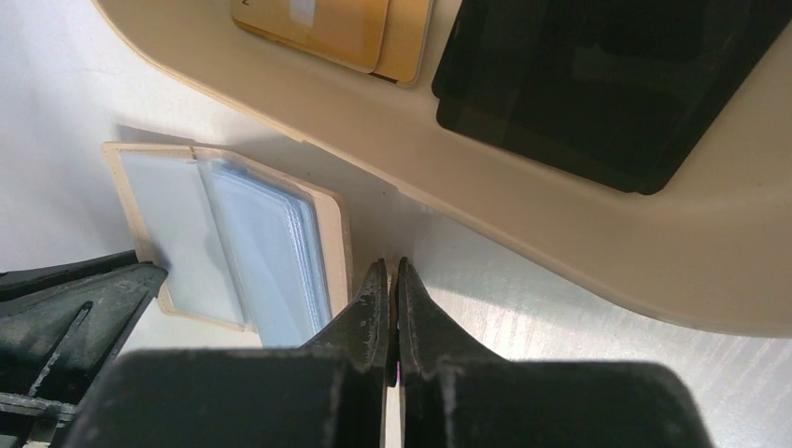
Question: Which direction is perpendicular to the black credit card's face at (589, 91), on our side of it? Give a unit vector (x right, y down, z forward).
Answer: [-0.47, 0.47, -0.75]

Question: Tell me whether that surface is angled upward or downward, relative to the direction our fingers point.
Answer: Up

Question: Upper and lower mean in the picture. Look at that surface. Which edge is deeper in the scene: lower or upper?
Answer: Lower

